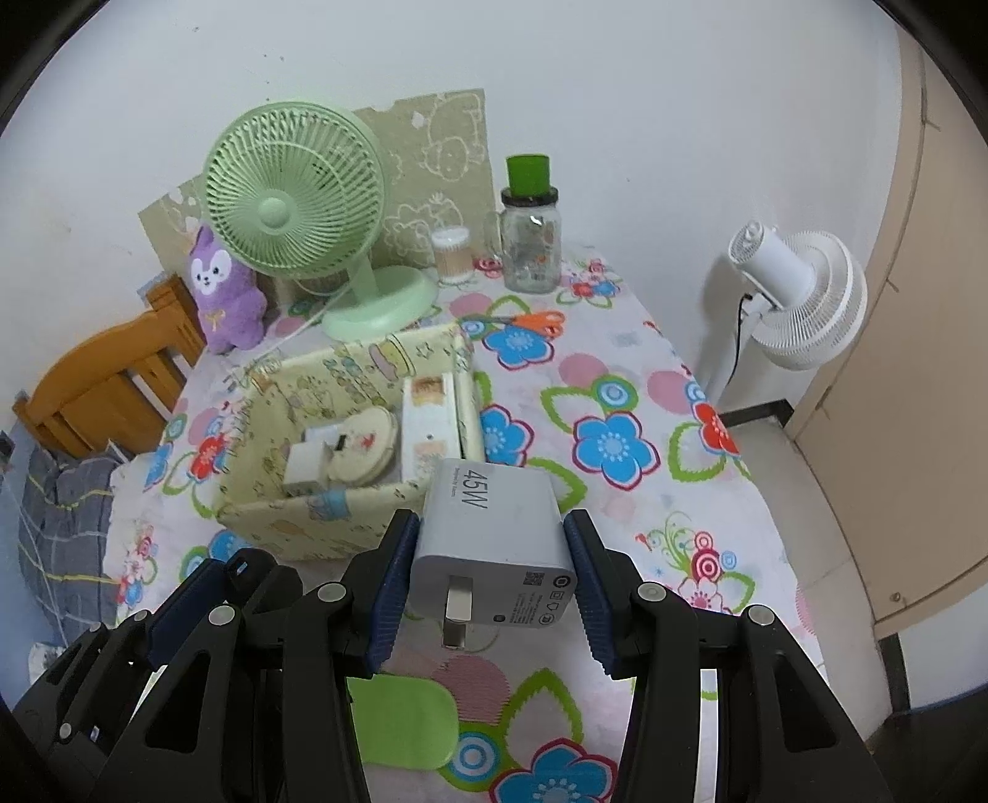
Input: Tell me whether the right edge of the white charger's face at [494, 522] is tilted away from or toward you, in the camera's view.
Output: Away from me
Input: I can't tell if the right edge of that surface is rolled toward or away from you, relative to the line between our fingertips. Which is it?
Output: Away from me
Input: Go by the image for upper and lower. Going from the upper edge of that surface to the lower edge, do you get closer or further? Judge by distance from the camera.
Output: Closer
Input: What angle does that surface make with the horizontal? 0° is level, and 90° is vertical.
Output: 28°
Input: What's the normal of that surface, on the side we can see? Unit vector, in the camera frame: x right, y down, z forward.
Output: x=0.15, y=-0.90, z=-0.40
